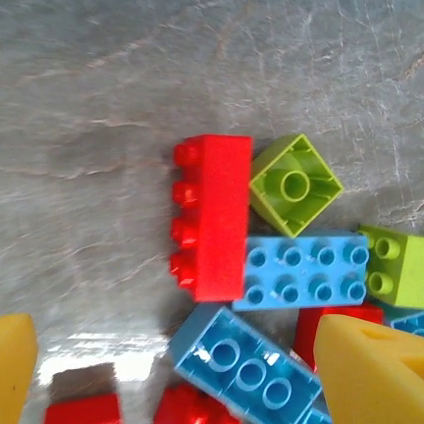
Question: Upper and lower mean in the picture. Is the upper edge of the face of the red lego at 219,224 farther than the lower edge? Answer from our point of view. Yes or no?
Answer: no

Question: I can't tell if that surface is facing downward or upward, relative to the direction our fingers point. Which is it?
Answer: upward

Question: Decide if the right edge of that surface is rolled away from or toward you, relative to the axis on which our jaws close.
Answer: away from me

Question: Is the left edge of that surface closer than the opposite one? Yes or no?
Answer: yes

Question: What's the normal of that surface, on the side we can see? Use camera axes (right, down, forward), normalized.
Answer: x=0.26, y=0.13, z=-0.96

